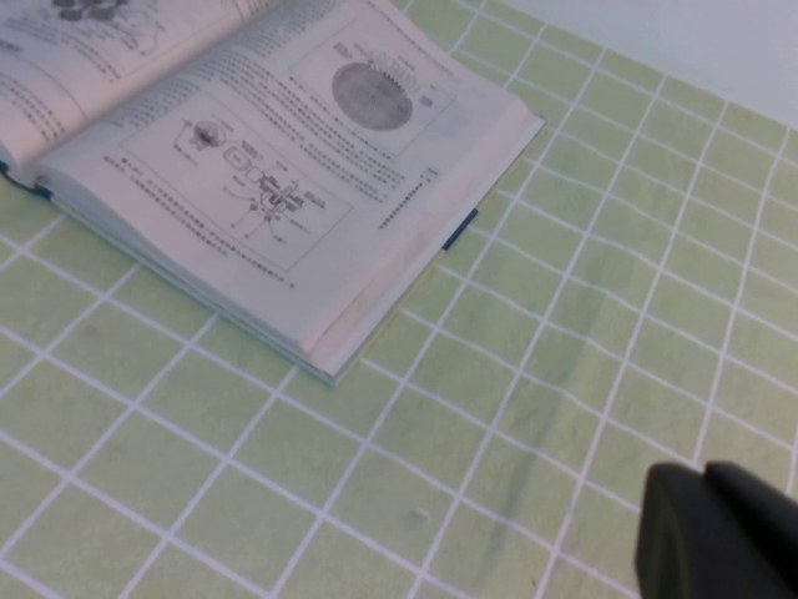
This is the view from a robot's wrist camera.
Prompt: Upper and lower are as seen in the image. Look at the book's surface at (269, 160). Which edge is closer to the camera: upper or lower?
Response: Lower.

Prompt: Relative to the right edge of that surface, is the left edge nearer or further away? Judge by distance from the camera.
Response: Nearer.

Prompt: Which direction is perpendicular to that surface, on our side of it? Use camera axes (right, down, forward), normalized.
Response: (0.34, -0.53, -0.78)

